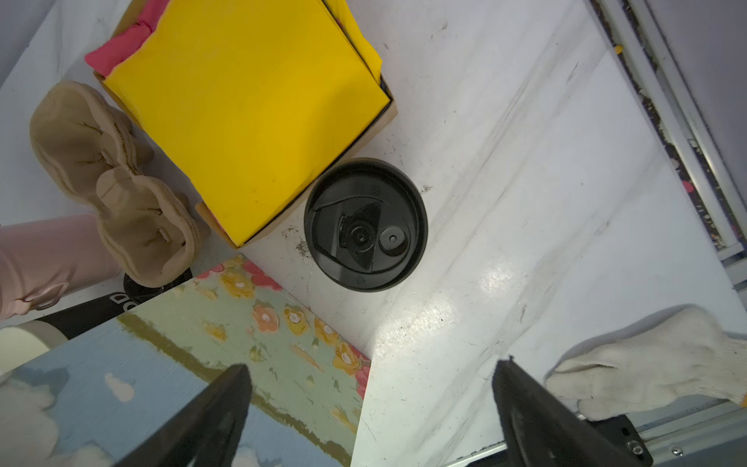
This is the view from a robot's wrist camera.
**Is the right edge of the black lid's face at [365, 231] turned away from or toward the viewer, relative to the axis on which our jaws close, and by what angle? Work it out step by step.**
Normal (right, down, forward): (-0.08, 0.25, -0.96)
Line between the fingertips: (1.00, 0.00, 0.03)
Result: 6 deg toward.

